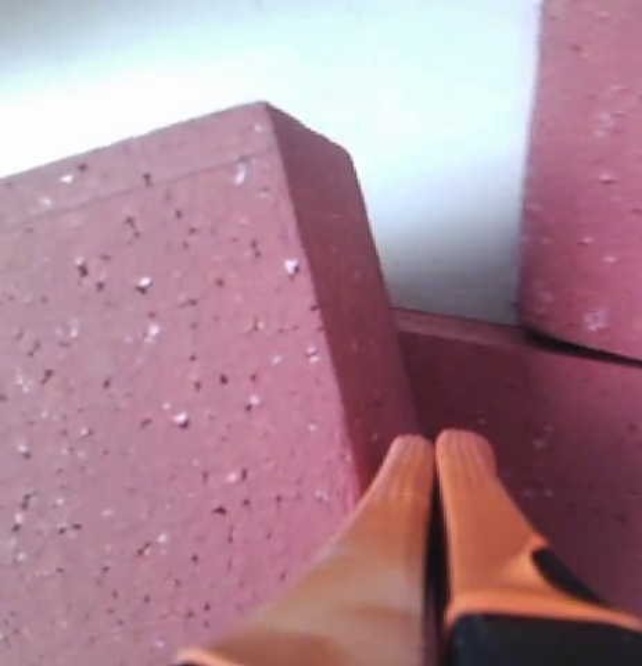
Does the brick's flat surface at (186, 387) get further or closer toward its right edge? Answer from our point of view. Closer
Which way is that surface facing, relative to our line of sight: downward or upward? Downward
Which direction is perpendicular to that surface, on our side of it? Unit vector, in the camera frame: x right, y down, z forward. (-0.27, 0.14, -0.95)
